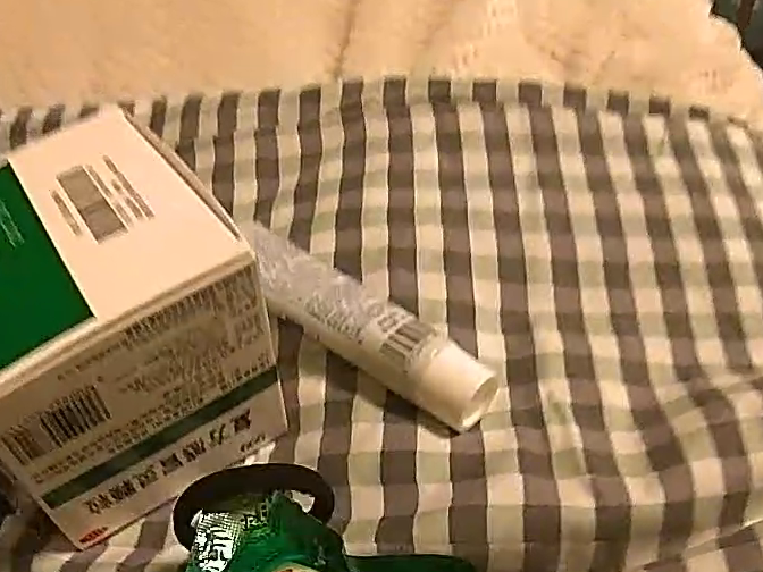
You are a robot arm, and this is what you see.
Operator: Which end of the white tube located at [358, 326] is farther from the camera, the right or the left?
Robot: The left end.
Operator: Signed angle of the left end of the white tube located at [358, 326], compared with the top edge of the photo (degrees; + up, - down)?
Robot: 36
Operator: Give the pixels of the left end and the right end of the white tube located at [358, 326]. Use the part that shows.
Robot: [231, 237] and [483, 418]
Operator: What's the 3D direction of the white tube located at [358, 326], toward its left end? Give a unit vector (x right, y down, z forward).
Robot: [-0.72, -0.48, 0.50]
